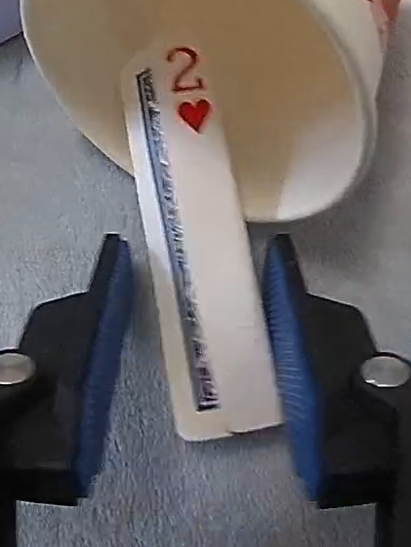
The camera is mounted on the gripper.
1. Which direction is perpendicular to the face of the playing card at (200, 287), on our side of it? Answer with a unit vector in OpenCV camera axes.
(-0.21, 0.04, -0.98)
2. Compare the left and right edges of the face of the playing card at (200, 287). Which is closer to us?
the right edge
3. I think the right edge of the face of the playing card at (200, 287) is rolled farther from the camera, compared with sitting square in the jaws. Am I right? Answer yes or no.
no
